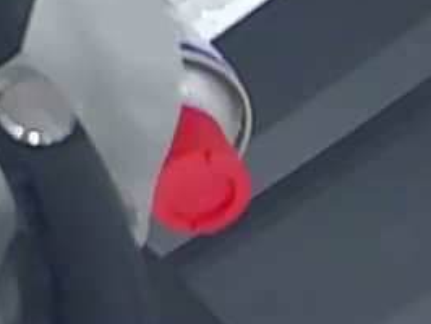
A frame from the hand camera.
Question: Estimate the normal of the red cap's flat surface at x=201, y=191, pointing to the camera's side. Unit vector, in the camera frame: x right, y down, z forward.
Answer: (0.25, 0.53, -0.81)

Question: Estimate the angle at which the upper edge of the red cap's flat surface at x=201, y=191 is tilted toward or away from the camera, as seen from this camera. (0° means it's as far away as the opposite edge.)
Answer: Toward by 35 degrees

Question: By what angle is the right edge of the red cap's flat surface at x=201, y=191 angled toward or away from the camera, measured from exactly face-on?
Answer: Away by 17 degrees

